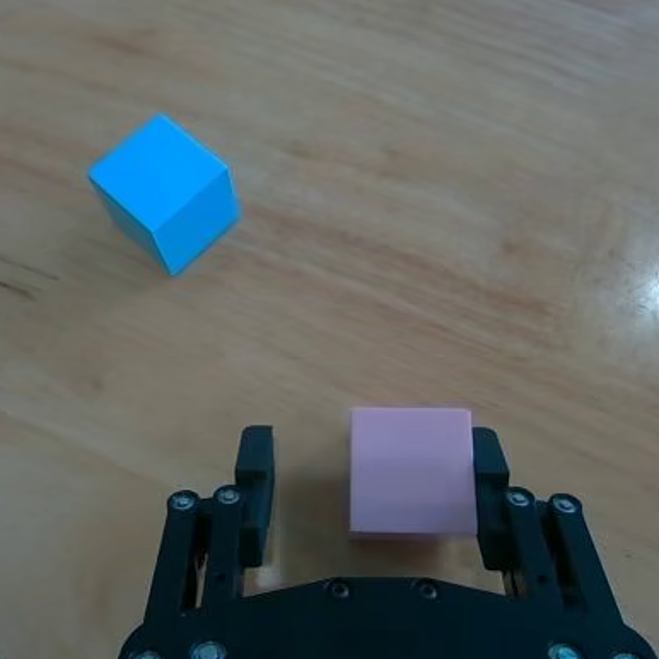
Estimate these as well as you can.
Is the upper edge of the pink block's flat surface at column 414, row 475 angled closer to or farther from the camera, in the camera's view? Farther
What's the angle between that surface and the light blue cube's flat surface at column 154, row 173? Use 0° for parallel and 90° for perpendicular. 11 degrees
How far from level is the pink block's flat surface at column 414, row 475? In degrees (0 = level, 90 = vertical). 10 degrees
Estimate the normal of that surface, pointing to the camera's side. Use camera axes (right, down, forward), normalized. (-0.11, -0.46, -0.88)
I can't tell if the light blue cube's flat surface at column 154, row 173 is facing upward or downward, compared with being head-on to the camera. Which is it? Up
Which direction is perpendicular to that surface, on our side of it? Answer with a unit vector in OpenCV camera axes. (0.02, -0.33, -0.95)
